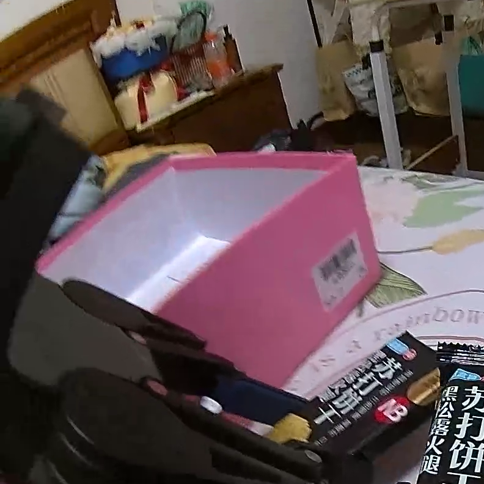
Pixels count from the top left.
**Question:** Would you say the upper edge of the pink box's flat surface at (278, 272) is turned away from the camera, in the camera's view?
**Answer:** no

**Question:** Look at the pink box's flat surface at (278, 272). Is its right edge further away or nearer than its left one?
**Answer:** further away

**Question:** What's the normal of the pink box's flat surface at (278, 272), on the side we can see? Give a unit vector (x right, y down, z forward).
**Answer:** [0.57, 0.15, -0.81]

